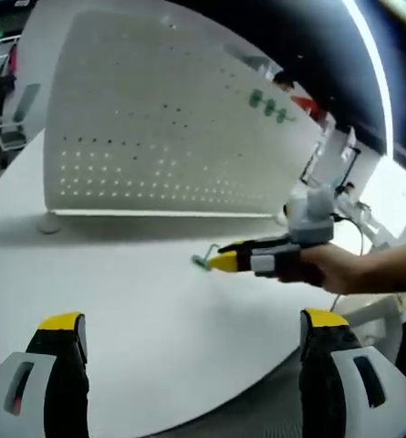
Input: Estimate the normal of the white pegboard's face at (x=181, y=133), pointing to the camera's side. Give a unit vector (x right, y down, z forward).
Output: (0.46, 0.62, -0.64)
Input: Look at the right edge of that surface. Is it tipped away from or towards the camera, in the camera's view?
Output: away from the camera
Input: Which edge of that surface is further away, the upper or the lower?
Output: the lower edge
